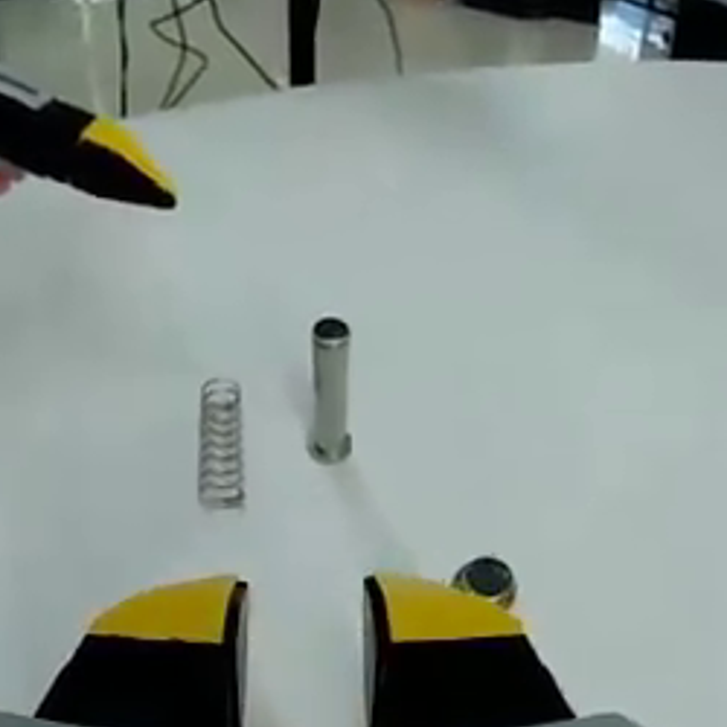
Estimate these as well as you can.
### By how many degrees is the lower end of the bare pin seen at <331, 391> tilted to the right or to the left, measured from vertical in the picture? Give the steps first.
Ends: lower <329, 463>; upper <332, 318>
Result: Left by 1°.

